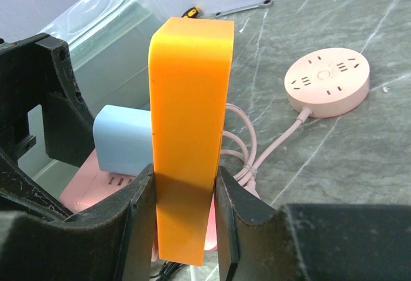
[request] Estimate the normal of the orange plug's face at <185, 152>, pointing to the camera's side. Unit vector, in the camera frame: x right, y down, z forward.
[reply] (-0.06, 0.58, -0.81)
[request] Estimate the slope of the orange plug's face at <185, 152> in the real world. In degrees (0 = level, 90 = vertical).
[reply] 73 degrees
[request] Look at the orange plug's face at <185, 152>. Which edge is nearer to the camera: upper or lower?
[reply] Upper
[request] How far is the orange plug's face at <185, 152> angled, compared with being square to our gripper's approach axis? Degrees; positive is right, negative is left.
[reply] -5
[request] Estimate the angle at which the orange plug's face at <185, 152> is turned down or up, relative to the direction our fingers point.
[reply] Up by 14 degrees
